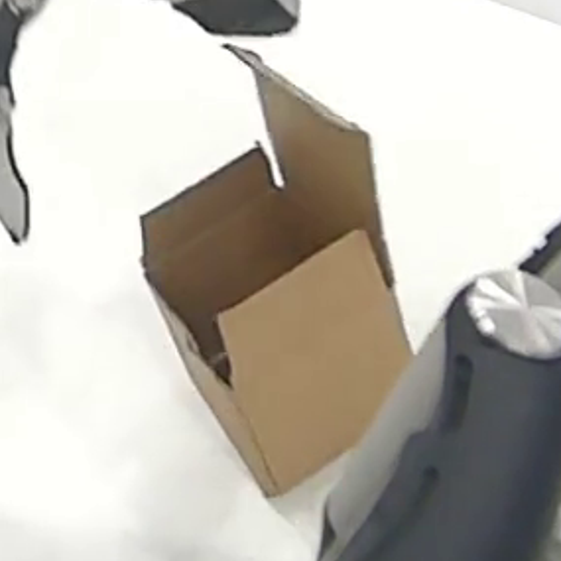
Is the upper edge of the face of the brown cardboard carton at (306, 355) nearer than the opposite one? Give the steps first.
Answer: Normal (right, down, forward): (0.51, 0.56, -0.66)
Result: Yes.
